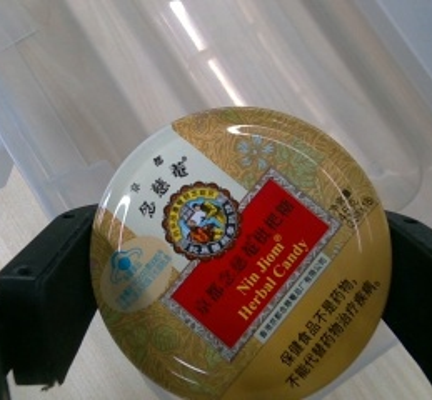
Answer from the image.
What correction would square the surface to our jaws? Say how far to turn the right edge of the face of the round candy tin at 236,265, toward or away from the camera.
Turn it away from the camera by 2 degrees

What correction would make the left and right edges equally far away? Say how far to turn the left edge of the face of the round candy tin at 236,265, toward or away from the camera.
Turn it away from the camera by 5 degrees

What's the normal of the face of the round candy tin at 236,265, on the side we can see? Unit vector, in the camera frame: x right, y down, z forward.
[0.03, -0.10, -1.00]

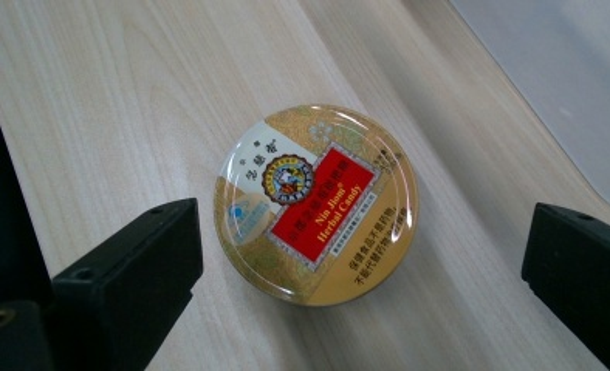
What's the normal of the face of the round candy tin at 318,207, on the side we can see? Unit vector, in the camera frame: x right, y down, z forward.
[-0.09, -0.25, -0.96]

